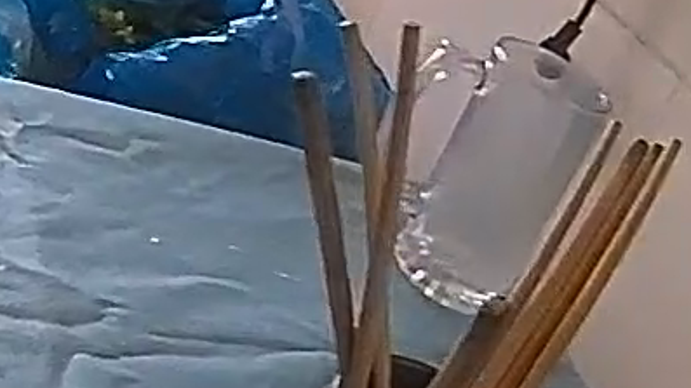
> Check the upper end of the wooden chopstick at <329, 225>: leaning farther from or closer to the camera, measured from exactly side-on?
Closer
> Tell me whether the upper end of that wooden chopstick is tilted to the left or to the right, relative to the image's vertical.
Left
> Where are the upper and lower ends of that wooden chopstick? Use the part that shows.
<303, 71> and <349, 380>
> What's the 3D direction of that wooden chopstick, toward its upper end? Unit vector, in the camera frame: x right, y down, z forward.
[-0.13, -0.86, -0.50]
